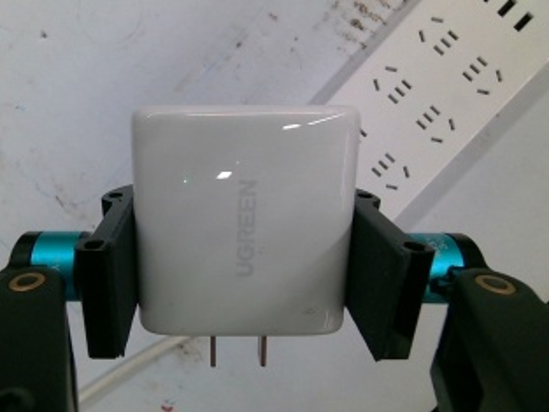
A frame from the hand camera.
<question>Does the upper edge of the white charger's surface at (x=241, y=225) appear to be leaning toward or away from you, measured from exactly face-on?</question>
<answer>Toward</answer>
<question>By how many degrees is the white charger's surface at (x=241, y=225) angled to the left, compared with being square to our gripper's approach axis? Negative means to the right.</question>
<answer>1</answer>
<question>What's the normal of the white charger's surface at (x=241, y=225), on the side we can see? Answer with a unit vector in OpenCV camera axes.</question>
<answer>(0.16, 0.21, -0.96)</answer>
